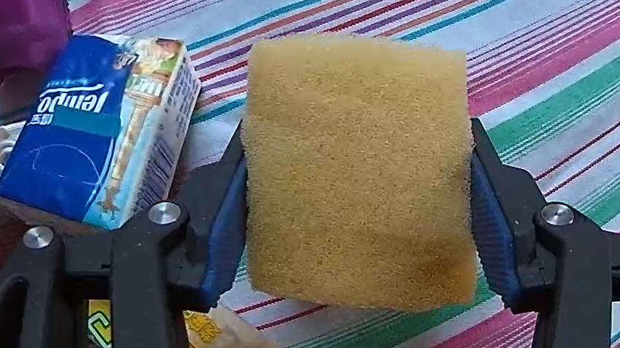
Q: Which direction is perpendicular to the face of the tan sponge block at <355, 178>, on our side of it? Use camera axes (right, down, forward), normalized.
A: x=-0.02, y=-0.03, z=-1.00
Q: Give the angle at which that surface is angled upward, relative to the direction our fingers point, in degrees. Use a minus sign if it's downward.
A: 37
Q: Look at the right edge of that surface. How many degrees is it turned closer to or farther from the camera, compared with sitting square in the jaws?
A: farther by 5 degrees
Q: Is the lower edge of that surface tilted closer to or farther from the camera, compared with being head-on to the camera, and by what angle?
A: closer by 1 degree
